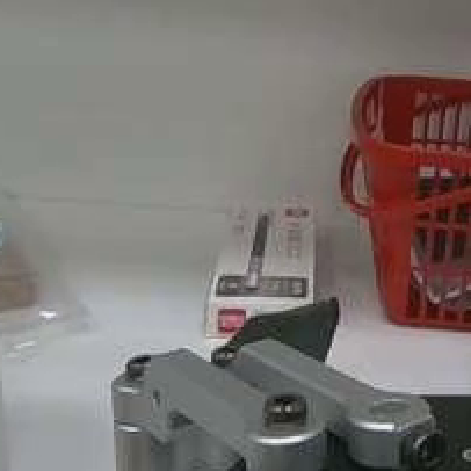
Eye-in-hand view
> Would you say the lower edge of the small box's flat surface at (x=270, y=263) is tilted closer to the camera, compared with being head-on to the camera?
yes
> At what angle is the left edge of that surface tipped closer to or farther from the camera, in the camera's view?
3 degrees closer
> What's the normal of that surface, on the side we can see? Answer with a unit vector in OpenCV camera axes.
(0.02, -0.92, -0.40)
